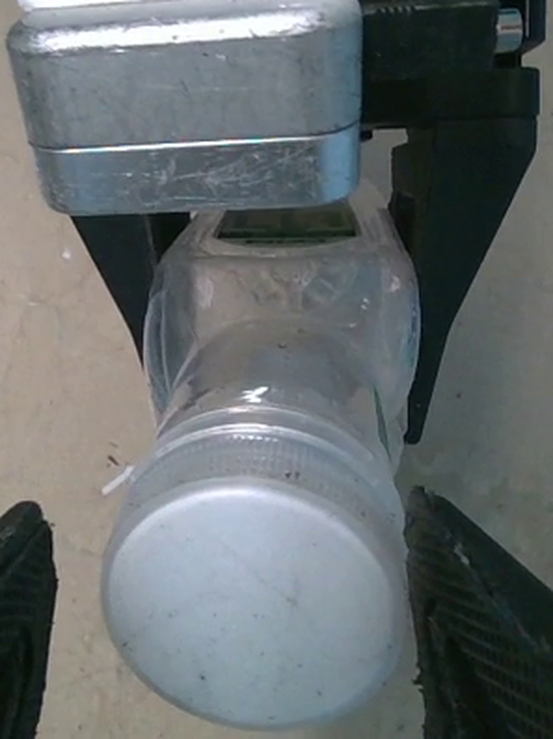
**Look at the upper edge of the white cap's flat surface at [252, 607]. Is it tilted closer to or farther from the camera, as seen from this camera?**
closer to the camera

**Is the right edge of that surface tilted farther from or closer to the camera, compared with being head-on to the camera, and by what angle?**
closer to the camera by 7 degrees

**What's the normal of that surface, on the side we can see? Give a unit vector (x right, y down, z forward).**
[-0.05, 0.36, -0.93]

